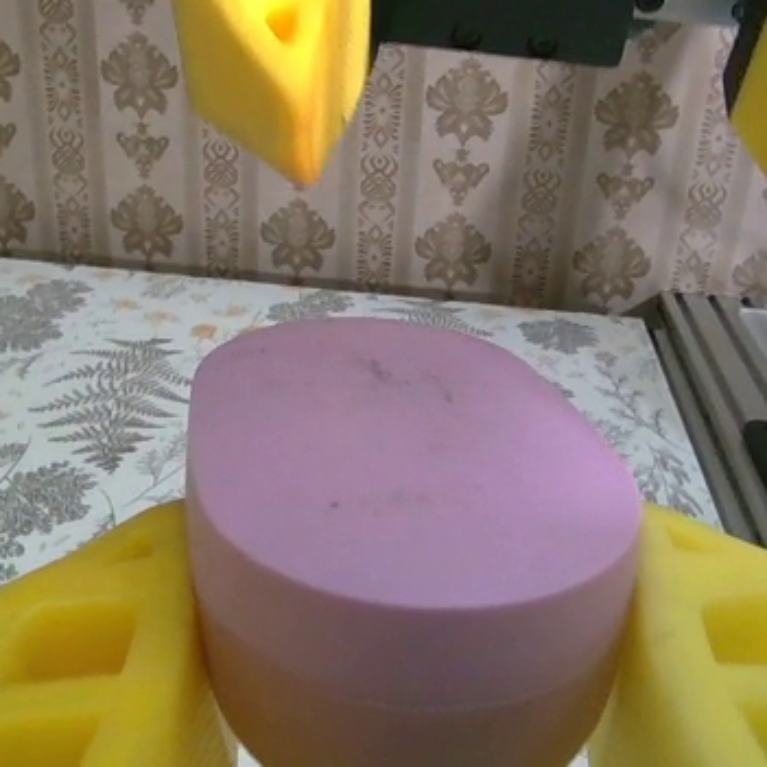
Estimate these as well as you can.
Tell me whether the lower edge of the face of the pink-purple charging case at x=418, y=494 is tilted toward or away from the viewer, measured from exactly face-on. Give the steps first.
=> Normal (right, down, forward): [0.07, -0.87, -0.48]
Result: Toward the viewer
